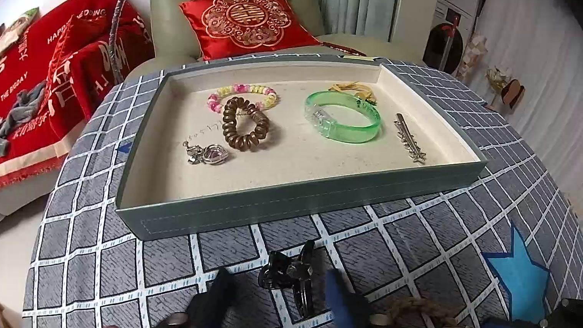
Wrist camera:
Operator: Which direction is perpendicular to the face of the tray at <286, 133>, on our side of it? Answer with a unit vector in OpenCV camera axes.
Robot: (0.07, -0.73, -0.68)
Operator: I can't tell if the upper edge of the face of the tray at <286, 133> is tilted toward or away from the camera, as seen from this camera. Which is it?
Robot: away from the camera
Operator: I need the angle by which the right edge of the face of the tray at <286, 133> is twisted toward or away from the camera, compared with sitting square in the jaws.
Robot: 1° away from the camera
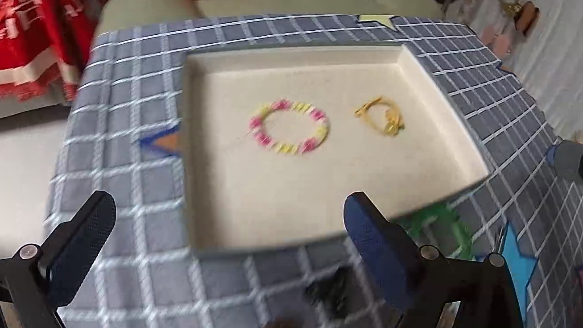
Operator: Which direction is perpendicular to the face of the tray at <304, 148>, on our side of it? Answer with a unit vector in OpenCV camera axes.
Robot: (0.17, -0.52, -0.84)
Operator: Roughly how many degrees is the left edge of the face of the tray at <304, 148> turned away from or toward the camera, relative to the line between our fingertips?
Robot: 2° away from the camera
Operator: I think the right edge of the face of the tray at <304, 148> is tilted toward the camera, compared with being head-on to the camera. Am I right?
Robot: no
